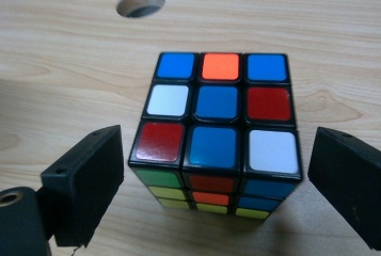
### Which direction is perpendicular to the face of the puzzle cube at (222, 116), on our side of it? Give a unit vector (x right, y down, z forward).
[-0.11, -0.51, -0.85]

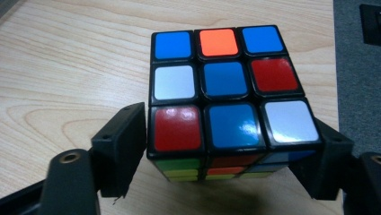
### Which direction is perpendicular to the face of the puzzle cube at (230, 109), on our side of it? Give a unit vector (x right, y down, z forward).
[-0.01, -0.46, -0.89]

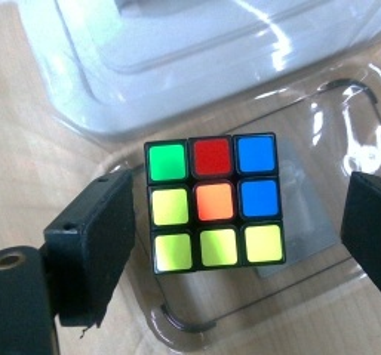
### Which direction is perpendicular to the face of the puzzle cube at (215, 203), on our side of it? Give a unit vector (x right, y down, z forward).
[-0.04, -0.07, -1.00]

